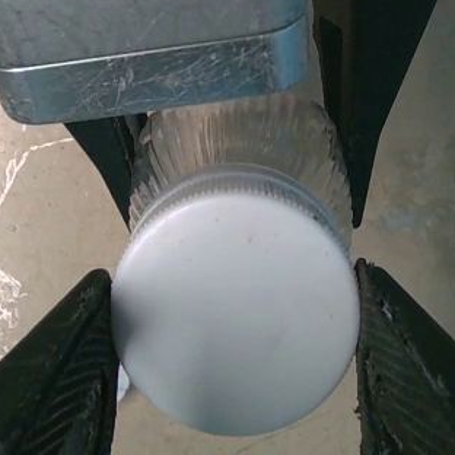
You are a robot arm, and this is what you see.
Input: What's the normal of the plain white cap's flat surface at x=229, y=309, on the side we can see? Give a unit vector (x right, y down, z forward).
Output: [-0.01, 0.36, -0.93]
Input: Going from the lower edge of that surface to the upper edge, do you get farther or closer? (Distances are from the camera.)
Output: closer
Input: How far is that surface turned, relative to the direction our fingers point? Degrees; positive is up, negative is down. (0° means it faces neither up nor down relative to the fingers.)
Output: 19
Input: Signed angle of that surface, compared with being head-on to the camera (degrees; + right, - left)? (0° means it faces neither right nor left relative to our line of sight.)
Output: -1
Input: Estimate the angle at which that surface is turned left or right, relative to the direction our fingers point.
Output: 0 degrees
